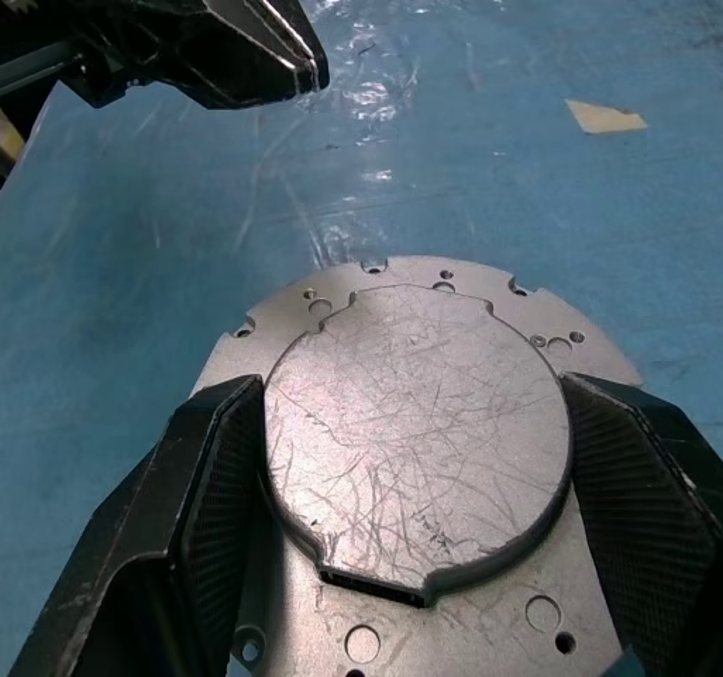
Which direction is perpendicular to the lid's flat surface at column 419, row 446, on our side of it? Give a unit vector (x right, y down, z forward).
(-0.05, -0.65, -0.76)
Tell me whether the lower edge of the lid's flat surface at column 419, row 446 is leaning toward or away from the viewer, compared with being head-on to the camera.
toward
